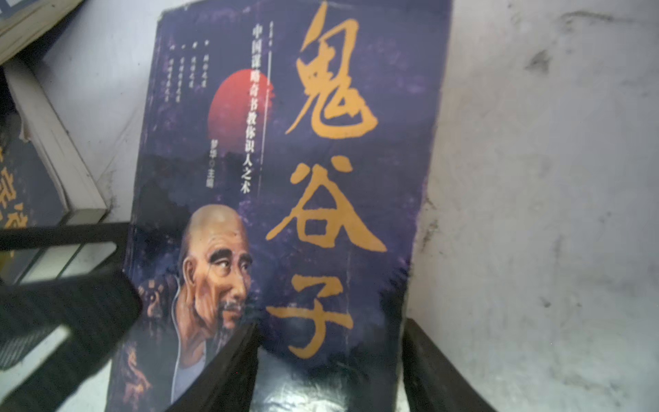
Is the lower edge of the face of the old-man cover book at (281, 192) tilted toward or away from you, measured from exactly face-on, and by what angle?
Toward by 4°.
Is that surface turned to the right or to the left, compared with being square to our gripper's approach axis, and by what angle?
Left by 22°.
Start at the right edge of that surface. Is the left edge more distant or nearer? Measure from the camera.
More distant.
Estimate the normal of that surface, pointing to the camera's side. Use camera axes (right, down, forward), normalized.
[-0.31, -0.02, -0.95]
